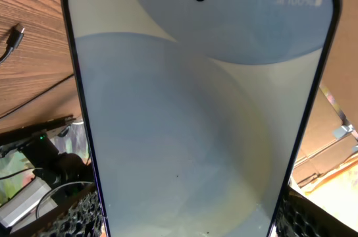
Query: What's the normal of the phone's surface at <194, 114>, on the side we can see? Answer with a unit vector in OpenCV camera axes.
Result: x=-0.09, y=0.39, z=-0.92
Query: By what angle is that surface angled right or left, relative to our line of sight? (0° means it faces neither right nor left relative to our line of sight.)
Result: left by 2°
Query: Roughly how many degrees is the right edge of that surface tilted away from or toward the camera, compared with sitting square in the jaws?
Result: toward the camera by 2°
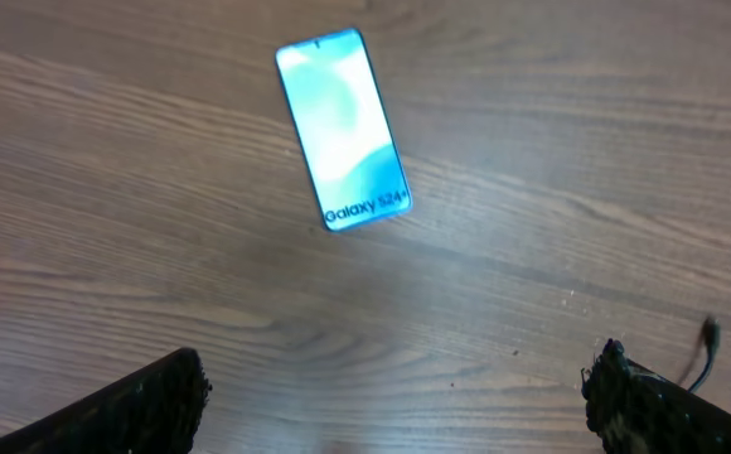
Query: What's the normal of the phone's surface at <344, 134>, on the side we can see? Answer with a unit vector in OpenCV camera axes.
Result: x=-0.04, y=0.01, z=-1.00
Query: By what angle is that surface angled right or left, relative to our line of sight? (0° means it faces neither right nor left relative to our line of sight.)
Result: left by 5°
